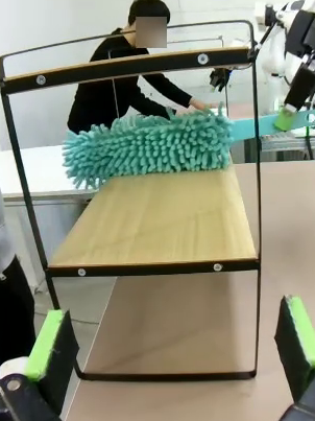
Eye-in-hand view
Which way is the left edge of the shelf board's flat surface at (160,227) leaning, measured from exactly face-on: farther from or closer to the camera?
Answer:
farther
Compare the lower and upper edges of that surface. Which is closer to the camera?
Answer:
lower
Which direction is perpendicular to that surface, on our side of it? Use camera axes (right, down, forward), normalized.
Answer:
x=-0.12, y=-0.91, z=-0.40
